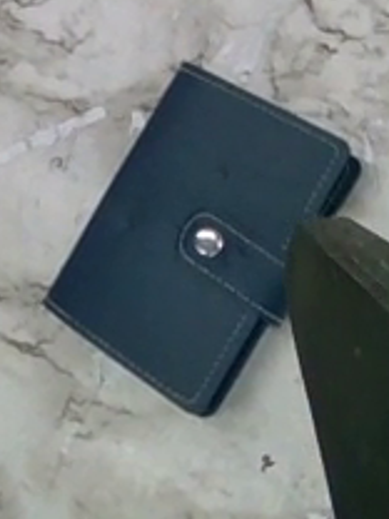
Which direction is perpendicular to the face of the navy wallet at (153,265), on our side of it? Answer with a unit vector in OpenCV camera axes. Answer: (-0.41, -0.16, -0.90)
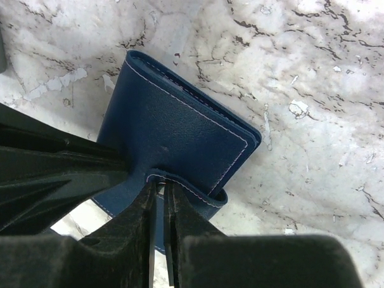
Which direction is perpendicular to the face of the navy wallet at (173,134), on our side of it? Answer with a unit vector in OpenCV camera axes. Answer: (-0.34, 0.40, -0.85)
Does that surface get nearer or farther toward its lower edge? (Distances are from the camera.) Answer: Farther.
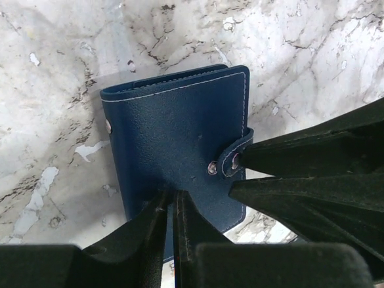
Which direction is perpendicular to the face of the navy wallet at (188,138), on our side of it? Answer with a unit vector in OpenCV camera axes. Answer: (0.52, 0.32, -0.79)
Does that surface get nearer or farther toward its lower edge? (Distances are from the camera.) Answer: Farther.
